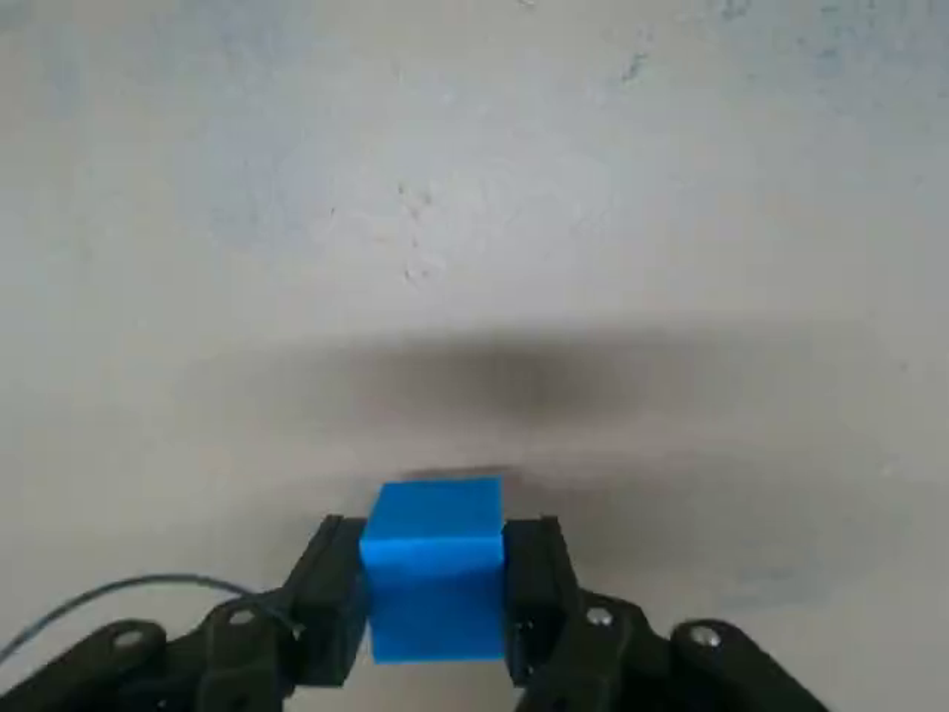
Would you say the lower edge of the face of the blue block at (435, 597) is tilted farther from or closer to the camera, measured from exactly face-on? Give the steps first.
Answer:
Normal (right, down, forward): x=-0.01, y=0.20, z=-0.98
Result: Farther from the camera
